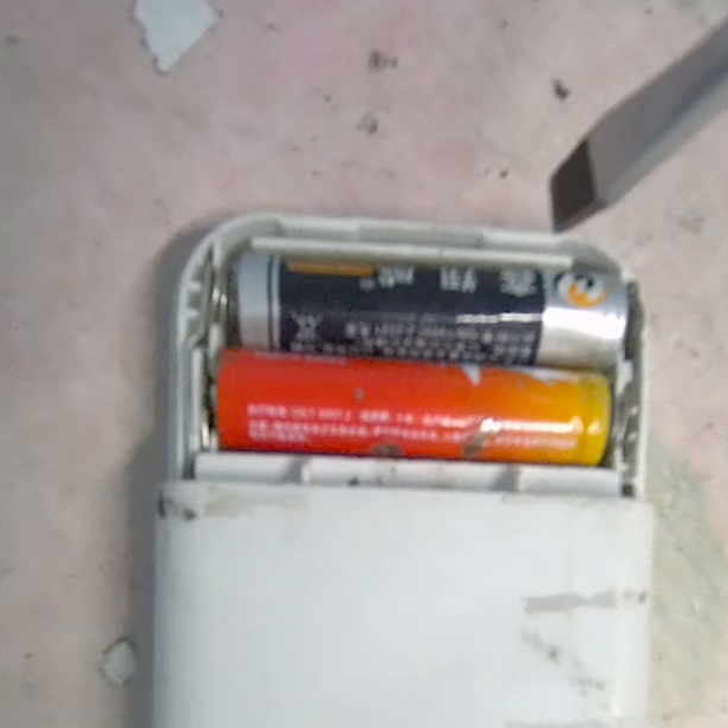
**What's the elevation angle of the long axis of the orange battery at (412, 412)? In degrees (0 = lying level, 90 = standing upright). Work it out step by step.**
Ends: right (609, 426); left (215, 398)
Axis, left to right (right, down, forward): [1.00, 0.06, 0.04]
Up: [0.09, -0.30, -0.95]
Result: 2 deg

